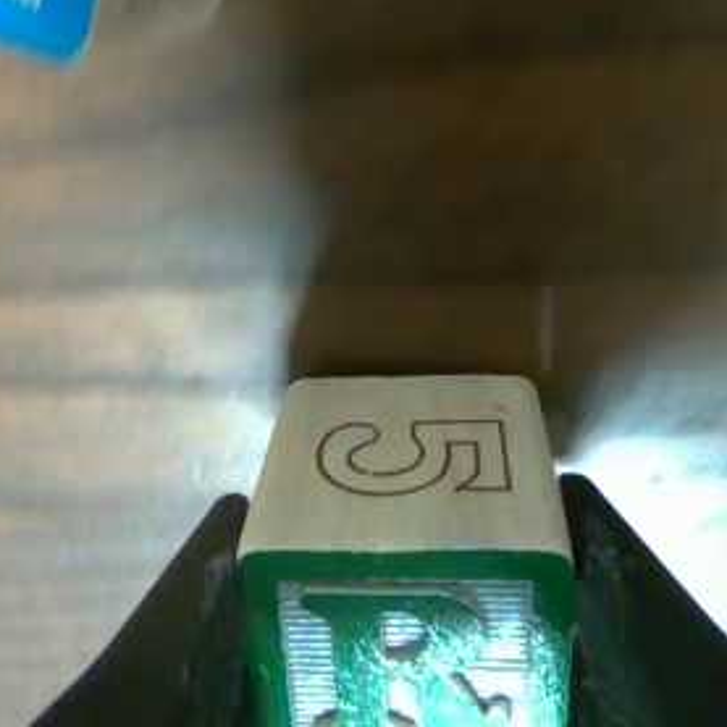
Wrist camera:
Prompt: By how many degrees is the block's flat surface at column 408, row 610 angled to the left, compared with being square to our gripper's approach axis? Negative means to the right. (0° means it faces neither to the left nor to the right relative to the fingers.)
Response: 2

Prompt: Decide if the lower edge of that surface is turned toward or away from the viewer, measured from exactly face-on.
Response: away

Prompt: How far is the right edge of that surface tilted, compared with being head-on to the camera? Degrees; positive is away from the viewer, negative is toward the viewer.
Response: -1

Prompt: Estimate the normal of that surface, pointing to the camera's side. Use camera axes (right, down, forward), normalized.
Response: x=-0.06, y=0.33, z=-0.94

